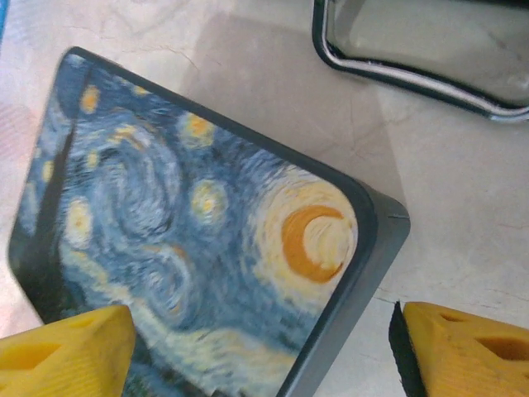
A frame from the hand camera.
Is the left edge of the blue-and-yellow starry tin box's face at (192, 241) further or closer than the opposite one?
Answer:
further
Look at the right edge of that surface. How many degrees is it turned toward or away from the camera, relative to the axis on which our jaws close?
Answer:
toward by 30 deg
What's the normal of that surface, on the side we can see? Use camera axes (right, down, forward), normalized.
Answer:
(-0.51, -0.07, -0.86)
